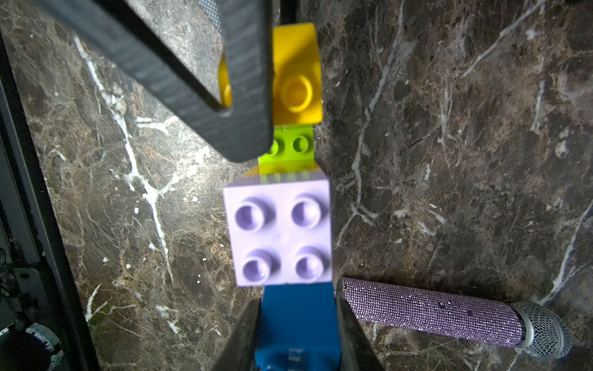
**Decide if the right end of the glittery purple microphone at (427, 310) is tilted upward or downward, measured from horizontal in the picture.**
Down

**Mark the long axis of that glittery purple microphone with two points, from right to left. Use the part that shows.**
(571, 336) and (337, 294)

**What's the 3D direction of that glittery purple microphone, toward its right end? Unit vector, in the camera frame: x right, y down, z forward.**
x=0.99, y=0.14, z=-0.05

